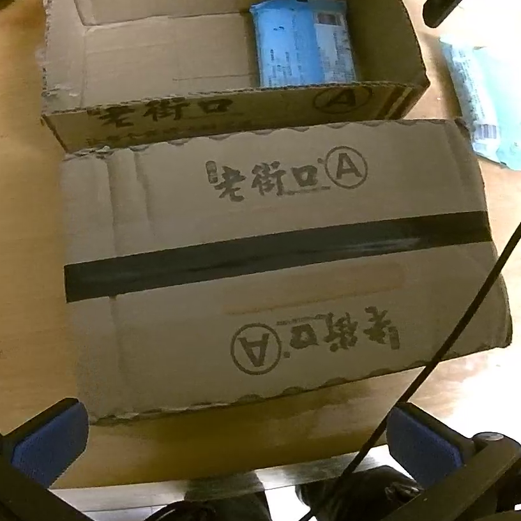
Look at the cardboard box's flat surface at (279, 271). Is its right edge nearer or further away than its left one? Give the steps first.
Normal (right, down, forward): x=0.12, y=-0.21, z=-0.97
Result: further away

